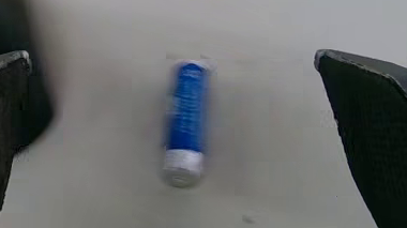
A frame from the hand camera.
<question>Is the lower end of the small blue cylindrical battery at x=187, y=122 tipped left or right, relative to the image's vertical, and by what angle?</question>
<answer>6° left.</answer>
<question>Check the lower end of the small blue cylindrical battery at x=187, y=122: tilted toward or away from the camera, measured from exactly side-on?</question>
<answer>Toward.</answer>
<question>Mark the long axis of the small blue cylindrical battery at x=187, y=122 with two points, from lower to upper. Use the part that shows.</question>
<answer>x=180, y=187 and x=193, y=60</answer>
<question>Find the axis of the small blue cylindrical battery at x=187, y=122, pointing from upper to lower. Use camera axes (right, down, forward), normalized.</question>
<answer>(-0.08, 0.86, -0.50)</answer>
